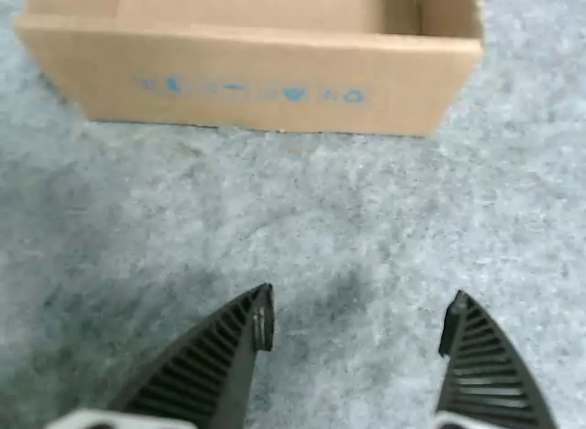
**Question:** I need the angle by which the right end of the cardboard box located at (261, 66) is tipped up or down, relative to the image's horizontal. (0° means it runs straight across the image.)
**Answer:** 0 degrees

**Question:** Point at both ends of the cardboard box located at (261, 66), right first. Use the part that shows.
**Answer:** (480, 65) and (22, 68)

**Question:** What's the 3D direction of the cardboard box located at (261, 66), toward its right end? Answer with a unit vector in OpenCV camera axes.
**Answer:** (1.00, -0.03, 0.03)

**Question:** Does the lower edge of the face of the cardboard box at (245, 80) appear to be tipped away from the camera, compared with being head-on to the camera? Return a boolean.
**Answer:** True

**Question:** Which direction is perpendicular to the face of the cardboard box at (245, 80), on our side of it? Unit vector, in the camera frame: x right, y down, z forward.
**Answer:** (-0.06, 0.93, -0.37)

